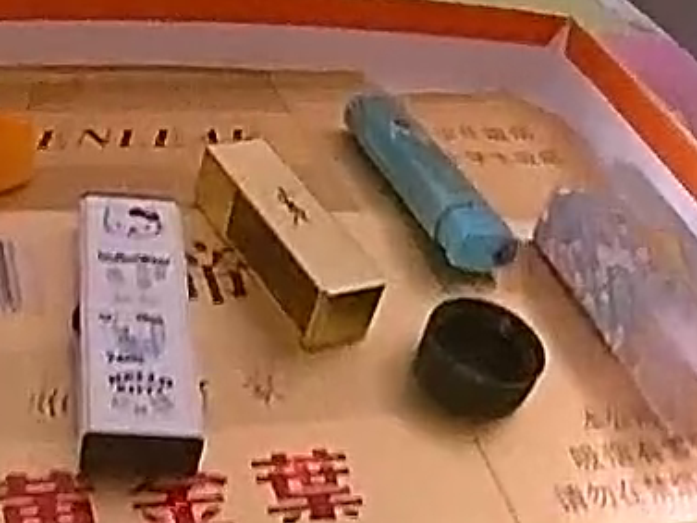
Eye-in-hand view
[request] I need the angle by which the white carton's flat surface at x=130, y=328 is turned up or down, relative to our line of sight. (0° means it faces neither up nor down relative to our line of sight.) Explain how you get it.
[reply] Normal (right, down, forward): (0.27, -0.74, -0.61)
Result: 46 deg up
